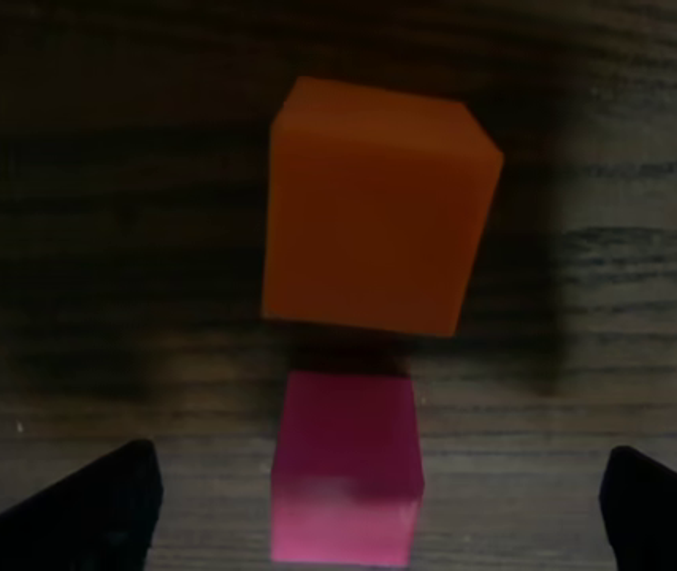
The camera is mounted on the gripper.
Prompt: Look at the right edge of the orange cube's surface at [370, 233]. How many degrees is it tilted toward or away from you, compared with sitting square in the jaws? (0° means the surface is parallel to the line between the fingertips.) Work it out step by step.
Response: Normal (right, down, forward): x=-0.03, y=0.54, z=-0.84
Line between the fingertips: x=0.99, y=0.01, z=-0.13
Result: 5° away from me.

